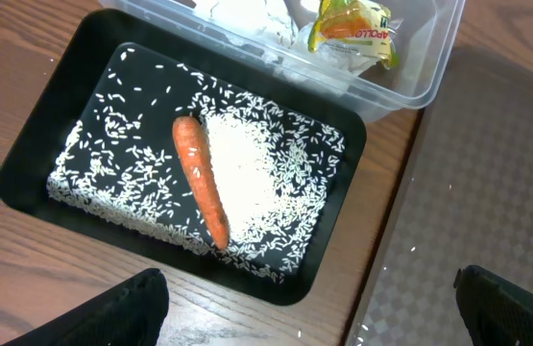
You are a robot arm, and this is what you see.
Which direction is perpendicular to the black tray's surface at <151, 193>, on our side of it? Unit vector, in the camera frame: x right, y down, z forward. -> [0.00, -0.10, -0.99]
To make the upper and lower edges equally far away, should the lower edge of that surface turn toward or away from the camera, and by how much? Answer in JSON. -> {"turn": "away", "degrees": 2}
